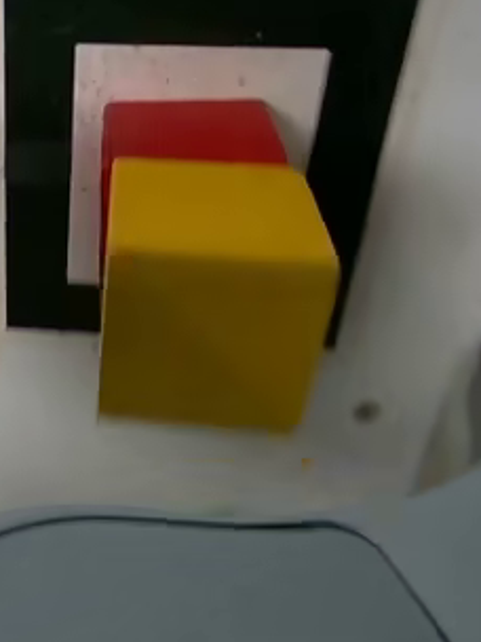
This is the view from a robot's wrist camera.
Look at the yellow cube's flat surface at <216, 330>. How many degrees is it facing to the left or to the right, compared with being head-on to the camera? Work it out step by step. Normal (right, down, forward): (0.12, 0.53, -0.84)
Result: 7 degrees right
